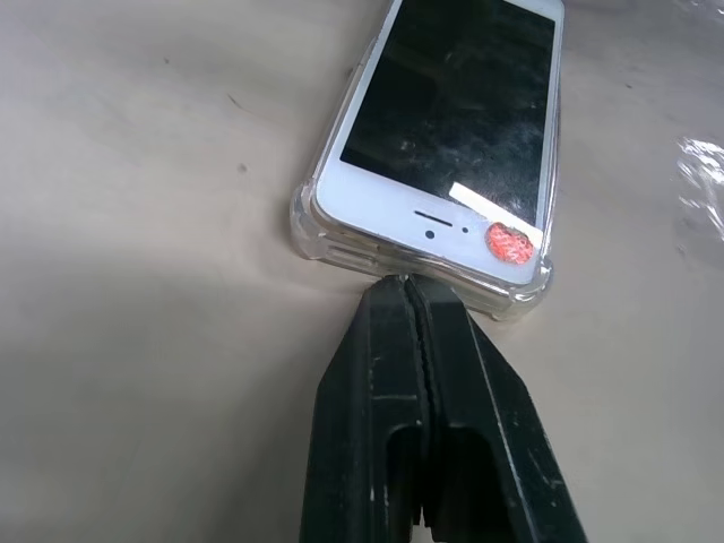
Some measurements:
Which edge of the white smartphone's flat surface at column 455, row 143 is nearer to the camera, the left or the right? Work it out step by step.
Normal (right, down, forward): (0.23, -0.40, -0.89)
Result: Left.

